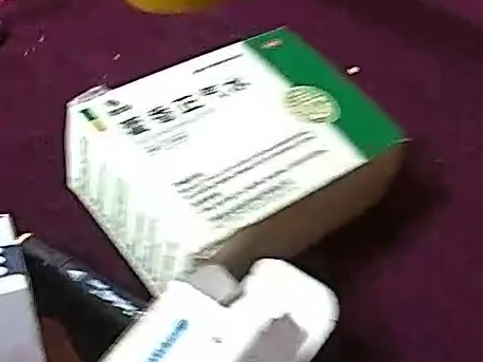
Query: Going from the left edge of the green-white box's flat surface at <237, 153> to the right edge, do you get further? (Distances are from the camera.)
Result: yep
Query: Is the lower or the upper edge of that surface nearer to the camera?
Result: lower
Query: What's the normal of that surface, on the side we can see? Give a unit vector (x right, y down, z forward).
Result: (0.19, -0.65, -0.74)
